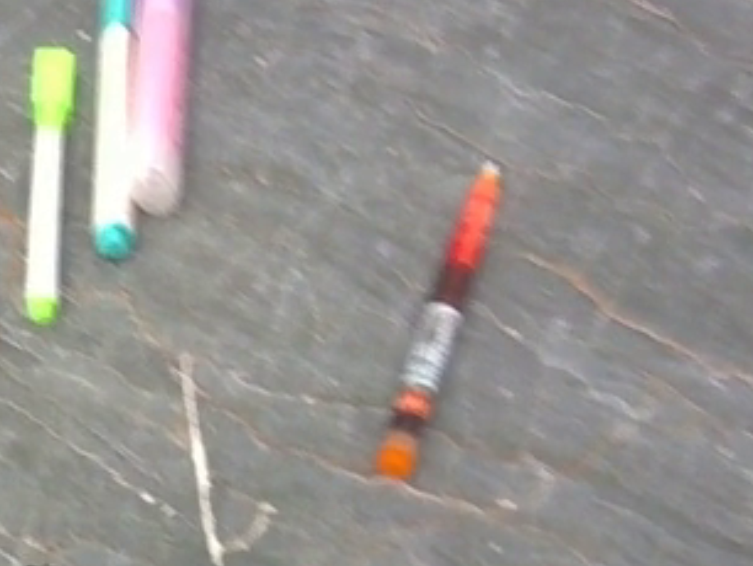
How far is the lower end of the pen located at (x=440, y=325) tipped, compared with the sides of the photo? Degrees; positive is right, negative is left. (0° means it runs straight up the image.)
-19
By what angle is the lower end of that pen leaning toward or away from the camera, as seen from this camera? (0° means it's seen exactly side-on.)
37° toward the camera
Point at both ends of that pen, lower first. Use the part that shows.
(x=389, y=476) and (x=494, y=163)
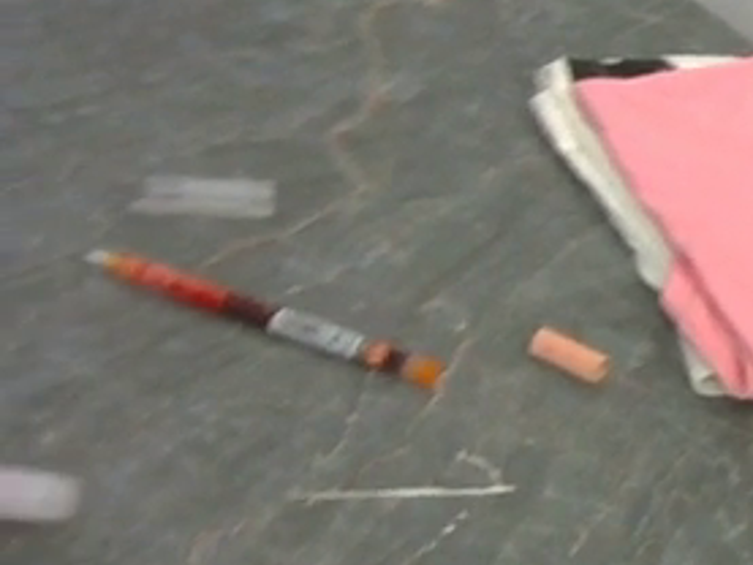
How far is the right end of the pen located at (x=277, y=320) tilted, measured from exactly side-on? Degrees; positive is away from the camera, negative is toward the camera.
-18
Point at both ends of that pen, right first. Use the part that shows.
(x=440, y=377) and (x=87, y=255)
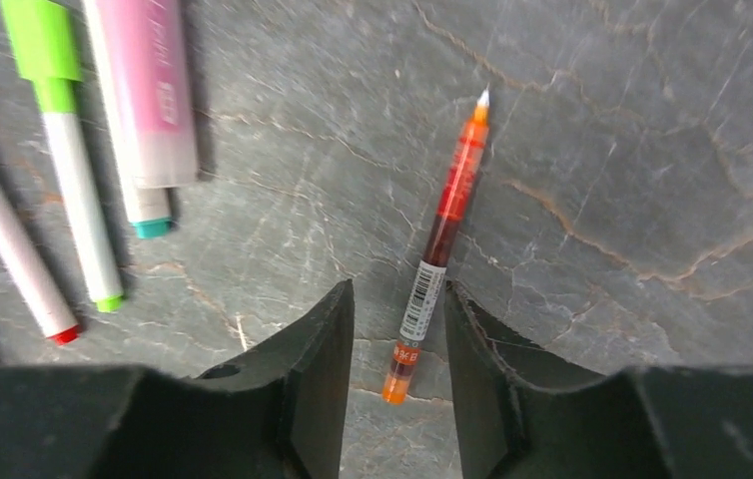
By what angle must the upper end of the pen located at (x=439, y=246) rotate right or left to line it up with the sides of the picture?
turn it 17° left
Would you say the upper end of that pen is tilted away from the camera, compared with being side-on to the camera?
no
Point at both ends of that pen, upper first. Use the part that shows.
(x=489, y=87) and (x=390, y=403)
